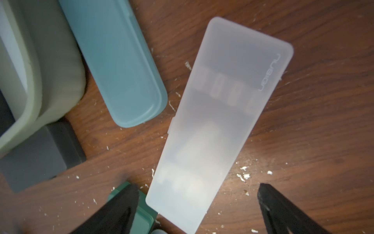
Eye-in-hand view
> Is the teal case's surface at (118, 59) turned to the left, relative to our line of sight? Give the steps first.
Normal (right, down, forward): [-0.26, 0.17, -0.95]
Result: yes
